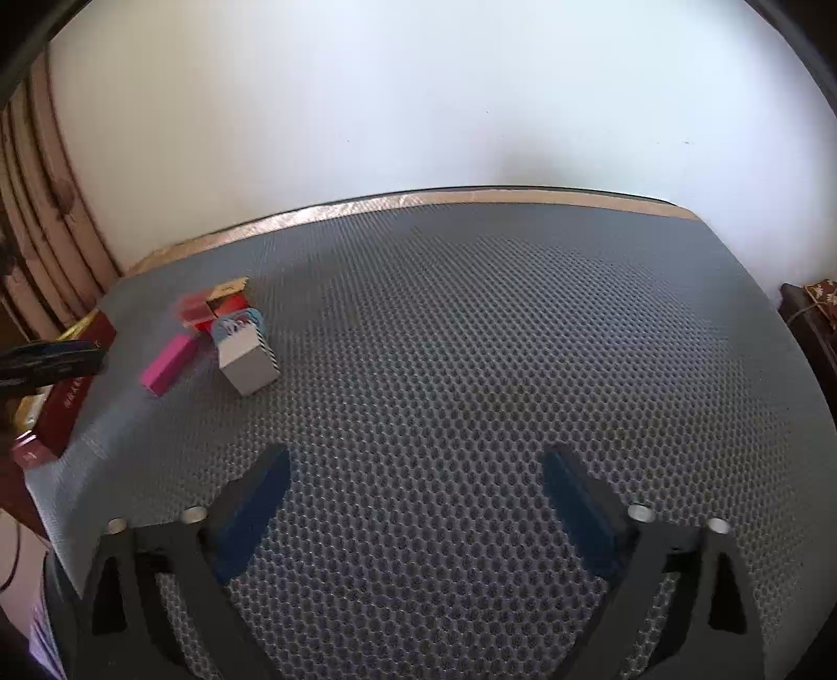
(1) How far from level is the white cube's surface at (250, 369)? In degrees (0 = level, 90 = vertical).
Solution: 84 degrees.
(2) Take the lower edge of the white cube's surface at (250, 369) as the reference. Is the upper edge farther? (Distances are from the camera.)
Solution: No.
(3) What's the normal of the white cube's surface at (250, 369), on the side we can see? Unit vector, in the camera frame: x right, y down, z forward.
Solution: [0.52, 0.49, -0.70]
